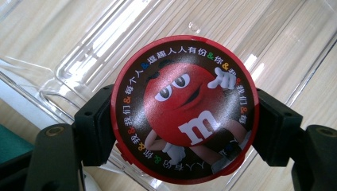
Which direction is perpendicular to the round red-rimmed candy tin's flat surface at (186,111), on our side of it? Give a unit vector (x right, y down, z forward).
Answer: [-0.02, 0.00, -1.00]
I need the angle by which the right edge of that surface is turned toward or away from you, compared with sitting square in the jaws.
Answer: toward me by 1°
